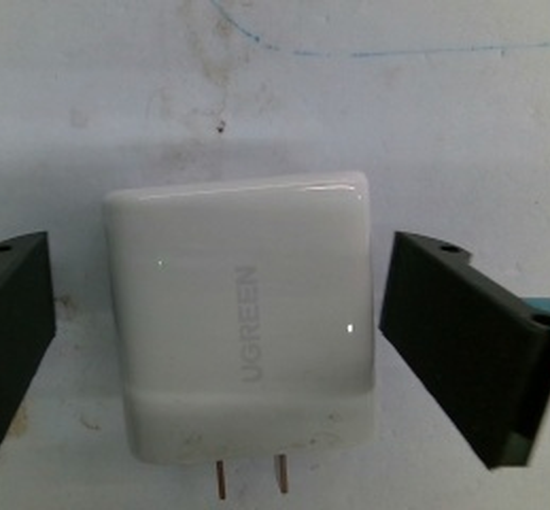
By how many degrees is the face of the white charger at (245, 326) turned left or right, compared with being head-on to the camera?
7° right

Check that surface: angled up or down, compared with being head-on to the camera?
down

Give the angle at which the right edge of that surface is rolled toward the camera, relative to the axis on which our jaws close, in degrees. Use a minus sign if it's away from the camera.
1

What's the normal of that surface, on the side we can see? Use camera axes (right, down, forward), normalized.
(0.18, 0.11, -0.98)

